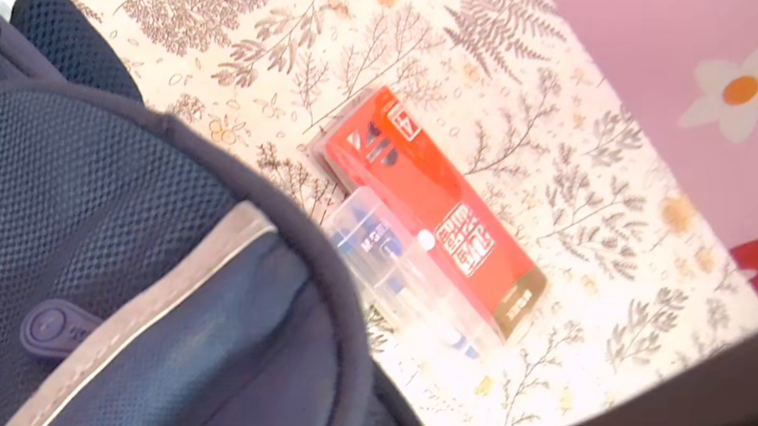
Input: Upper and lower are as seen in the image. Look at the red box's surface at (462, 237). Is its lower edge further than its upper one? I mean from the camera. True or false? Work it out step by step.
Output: Normal (right, down, forward): (0.67, -0.45, -0.59)
Result: false
